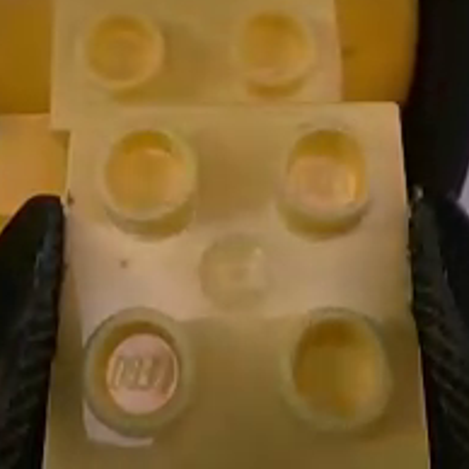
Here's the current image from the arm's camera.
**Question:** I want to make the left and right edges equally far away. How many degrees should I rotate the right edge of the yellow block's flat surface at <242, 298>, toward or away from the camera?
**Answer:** turn it toward the camera by 1°

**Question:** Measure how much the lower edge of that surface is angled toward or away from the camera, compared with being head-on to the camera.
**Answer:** toward the camera by 3°

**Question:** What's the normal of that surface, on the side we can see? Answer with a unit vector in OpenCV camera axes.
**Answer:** x=0.01, y=-0.11, z=-0.99

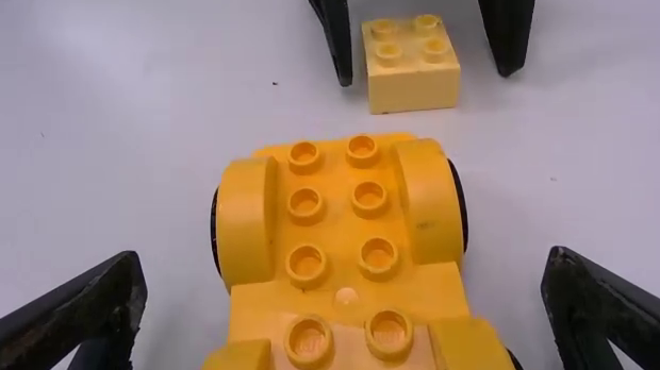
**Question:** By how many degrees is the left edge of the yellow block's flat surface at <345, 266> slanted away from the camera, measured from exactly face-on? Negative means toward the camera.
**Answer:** 4

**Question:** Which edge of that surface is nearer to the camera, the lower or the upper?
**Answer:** the lower edge

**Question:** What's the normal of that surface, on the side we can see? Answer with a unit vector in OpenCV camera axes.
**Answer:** x=-0.09, y=-0.59, z=-0.80

